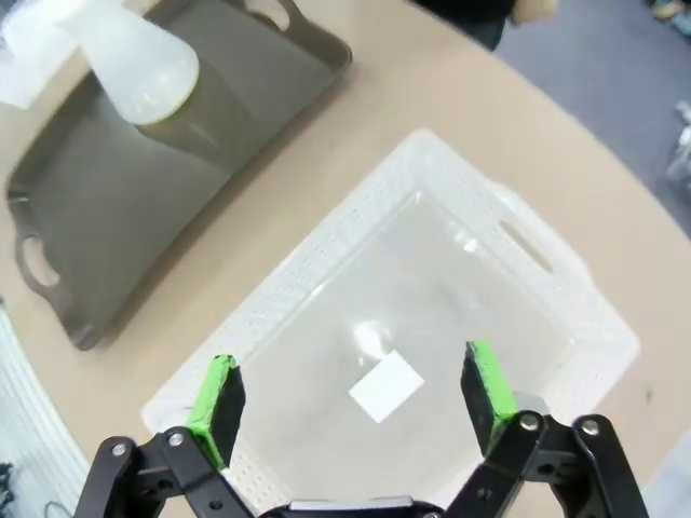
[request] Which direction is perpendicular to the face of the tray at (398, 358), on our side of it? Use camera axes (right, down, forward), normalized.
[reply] (-0.14, -0.14, -0.98)
